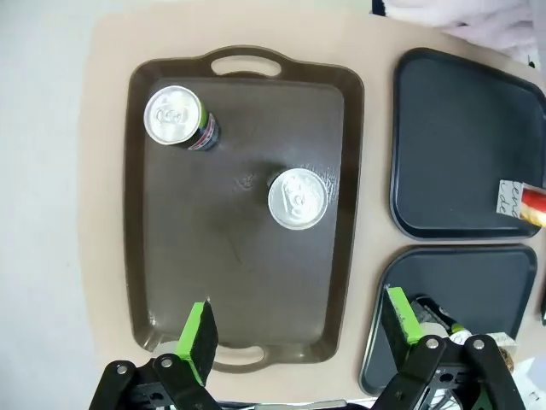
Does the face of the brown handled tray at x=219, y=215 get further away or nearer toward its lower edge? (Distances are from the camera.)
further away
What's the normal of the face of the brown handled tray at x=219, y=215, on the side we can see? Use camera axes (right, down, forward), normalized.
[0.03, 0.15, -0.99]
